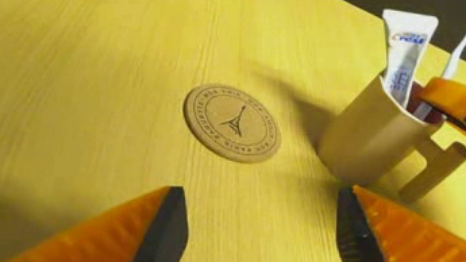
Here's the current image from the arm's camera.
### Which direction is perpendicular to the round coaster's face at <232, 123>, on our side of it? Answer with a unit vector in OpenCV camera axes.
x=0.49, y=-0.55, z=-0.68

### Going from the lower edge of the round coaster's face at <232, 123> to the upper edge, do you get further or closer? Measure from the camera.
further

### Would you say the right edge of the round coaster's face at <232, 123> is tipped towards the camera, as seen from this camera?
no

